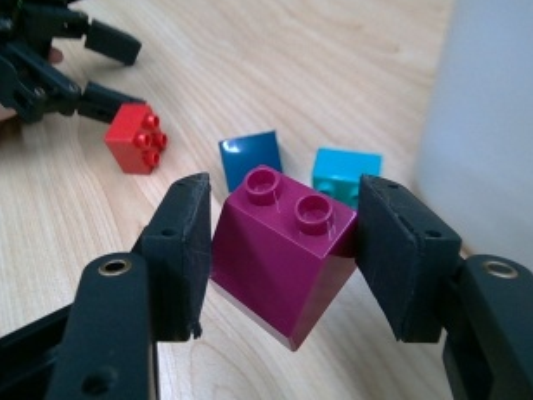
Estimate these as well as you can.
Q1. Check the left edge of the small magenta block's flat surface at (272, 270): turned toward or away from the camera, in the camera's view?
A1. away

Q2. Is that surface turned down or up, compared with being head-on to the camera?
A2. down

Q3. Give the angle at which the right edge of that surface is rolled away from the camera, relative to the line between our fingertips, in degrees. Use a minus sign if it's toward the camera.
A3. -32

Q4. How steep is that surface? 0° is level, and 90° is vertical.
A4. 54°

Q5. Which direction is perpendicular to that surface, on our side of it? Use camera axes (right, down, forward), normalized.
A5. (-0.50, 0.24, -0.83)

